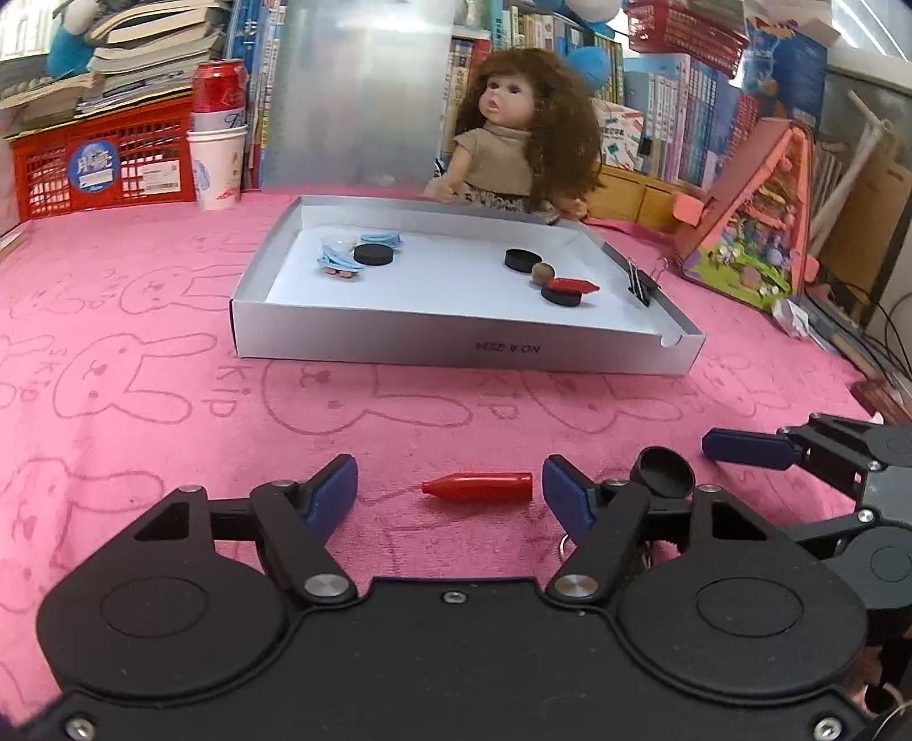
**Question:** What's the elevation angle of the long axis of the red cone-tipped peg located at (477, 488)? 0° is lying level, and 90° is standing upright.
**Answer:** 1 degree

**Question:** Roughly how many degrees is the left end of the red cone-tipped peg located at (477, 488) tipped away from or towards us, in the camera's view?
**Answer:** 12 degrees towards

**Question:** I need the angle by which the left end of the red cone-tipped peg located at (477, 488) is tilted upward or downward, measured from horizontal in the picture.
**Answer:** 1 degree up

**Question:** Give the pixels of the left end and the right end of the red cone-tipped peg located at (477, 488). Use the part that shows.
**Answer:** (420, 487) and (533, 488)

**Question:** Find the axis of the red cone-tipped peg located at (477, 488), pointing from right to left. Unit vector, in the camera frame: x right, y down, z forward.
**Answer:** x=-0.99, y=-0.06, z=-0.14

